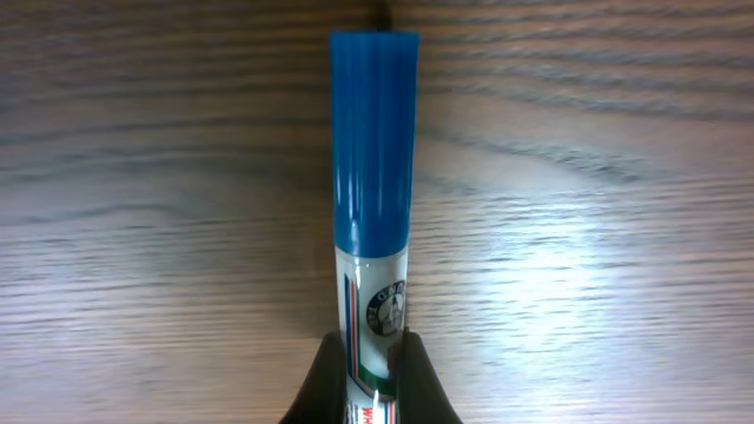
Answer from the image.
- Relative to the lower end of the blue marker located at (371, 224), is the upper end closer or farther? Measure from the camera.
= Closer
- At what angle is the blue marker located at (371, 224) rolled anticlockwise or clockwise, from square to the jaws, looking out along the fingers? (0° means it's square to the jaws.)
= 0 deg
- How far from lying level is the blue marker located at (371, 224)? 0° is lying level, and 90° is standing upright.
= 7 deg
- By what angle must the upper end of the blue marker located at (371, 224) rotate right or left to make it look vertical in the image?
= Turn it 1 deg left
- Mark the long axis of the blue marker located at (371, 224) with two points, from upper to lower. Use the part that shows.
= (373, 31) and (369, 423)
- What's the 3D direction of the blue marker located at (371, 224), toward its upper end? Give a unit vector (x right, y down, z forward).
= [0.01, -0.94, -0.33]
